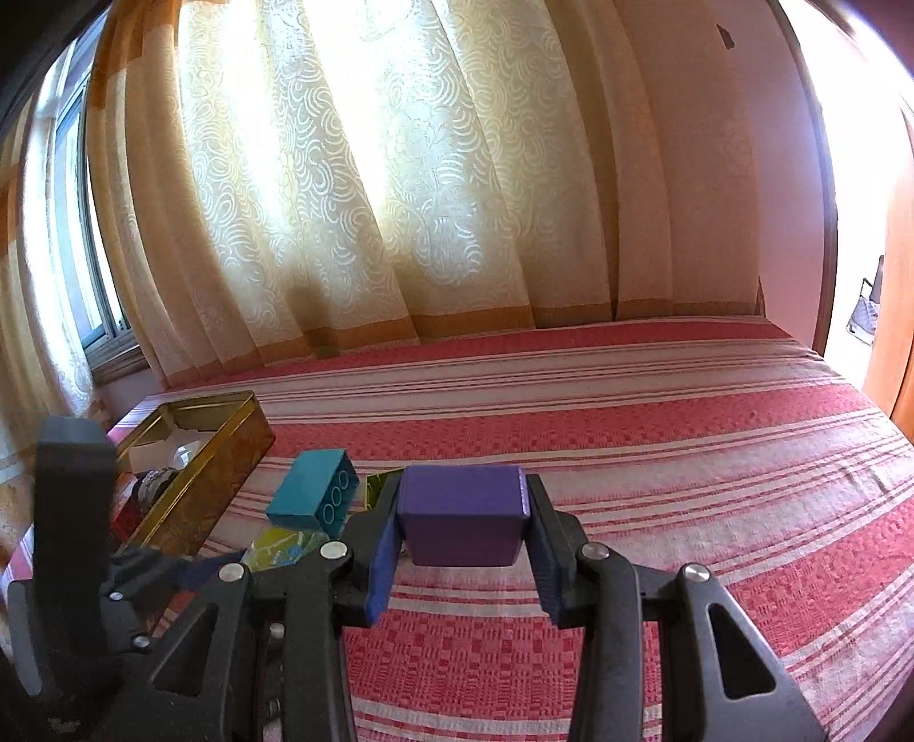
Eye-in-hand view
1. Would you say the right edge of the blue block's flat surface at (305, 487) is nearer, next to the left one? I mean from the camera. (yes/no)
Yes.
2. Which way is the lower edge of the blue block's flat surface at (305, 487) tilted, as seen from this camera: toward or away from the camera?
Toward.
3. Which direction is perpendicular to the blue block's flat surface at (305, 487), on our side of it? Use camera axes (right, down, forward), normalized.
x=-0.18, y=-0.87, z=-0.46
